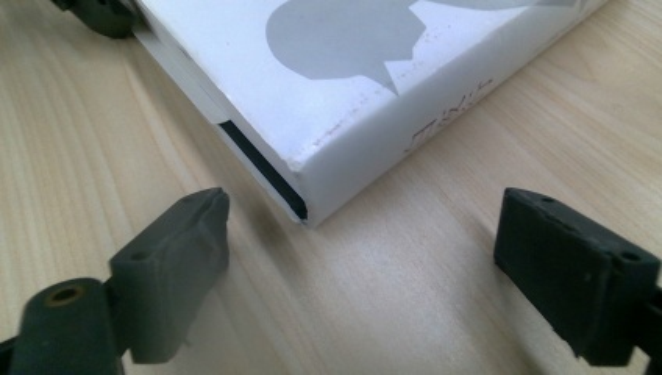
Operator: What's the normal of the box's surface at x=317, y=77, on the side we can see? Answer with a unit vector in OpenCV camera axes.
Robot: x=0.00, y=-0.44, z=-0.90
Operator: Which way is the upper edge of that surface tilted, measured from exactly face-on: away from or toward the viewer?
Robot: away from the viewer
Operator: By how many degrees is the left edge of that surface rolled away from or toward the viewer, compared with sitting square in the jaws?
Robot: 0°
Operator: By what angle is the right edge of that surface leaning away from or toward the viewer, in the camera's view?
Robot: toward the viewer by 2°
